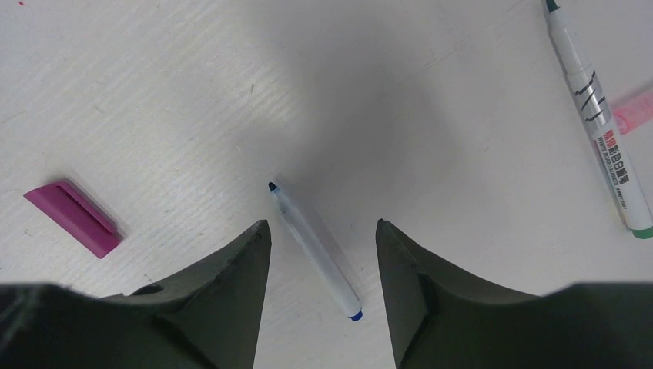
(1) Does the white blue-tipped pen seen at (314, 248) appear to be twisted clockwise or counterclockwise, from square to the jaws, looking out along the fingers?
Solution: counterclockwise
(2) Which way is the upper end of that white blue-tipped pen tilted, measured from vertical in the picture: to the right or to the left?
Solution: to the left
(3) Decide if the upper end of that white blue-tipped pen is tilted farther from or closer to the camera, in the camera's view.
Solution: closer to the camera
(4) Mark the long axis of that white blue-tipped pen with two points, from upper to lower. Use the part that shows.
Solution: (271, 181) and (359, 319)
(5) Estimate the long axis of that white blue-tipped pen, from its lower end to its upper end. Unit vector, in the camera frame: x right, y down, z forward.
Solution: (-0.49, -0.83, -0.25)
